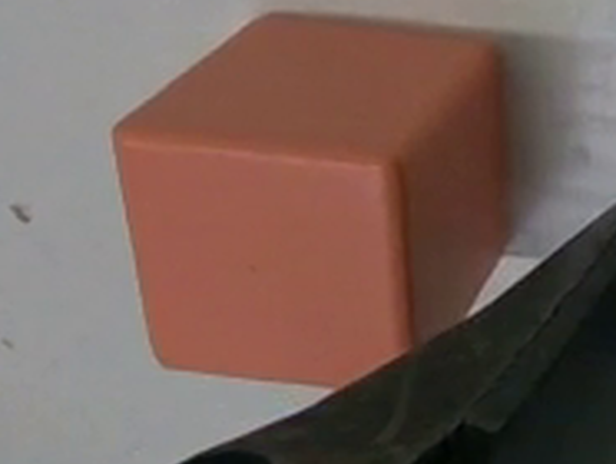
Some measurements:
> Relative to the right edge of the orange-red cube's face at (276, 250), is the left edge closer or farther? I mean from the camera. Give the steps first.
Normal (right, down, forward): x=-0.43, y=0.51, z=-0.75
Result: farther
